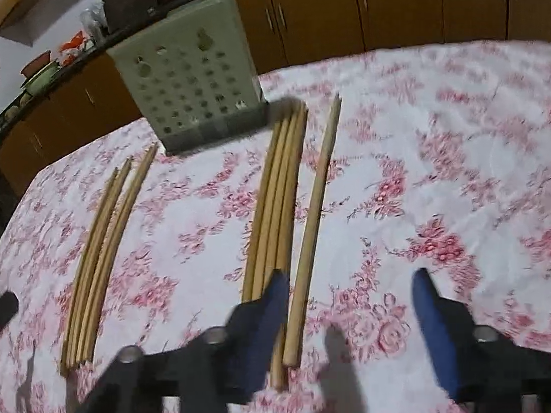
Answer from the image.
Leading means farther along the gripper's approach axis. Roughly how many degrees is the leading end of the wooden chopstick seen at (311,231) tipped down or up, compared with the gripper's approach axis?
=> up by 31°
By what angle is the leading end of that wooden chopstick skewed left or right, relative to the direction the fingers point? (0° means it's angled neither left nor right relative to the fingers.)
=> right by 4°
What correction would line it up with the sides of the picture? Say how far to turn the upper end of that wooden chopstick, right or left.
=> turn it left by 10°
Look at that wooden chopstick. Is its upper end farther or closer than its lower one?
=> farther
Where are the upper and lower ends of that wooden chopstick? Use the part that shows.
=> (338,95) and (289,367)
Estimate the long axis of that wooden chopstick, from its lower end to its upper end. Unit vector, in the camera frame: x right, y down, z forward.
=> (0.22, -0.73, 0.65)
